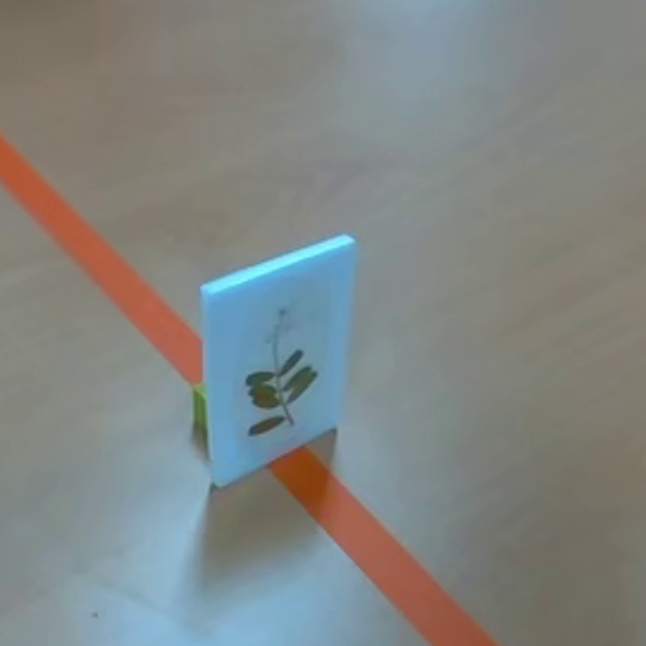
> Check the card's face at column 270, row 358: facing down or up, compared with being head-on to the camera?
Down
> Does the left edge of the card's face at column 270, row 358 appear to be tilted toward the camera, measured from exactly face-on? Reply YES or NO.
YES
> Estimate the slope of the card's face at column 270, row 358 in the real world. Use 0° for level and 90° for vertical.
85°
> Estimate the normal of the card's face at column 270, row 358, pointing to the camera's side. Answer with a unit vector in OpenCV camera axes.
[0.59, 0.55, -0.59]
